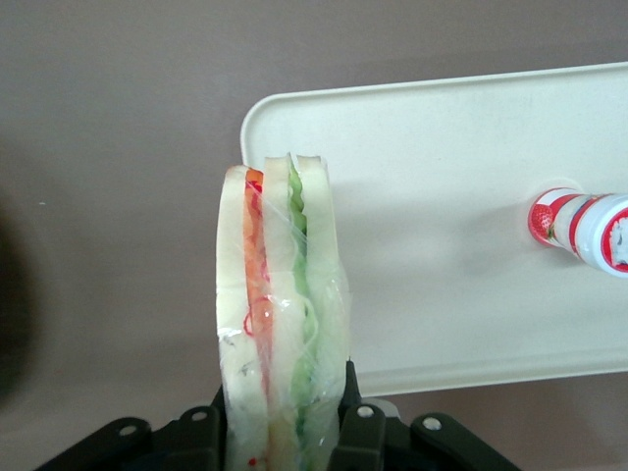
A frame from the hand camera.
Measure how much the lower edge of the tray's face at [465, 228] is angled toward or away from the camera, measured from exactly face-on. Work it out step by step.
Normal (right, down, forward): x=0.02, y=0.21, z=-0.98
Result: 12° away.
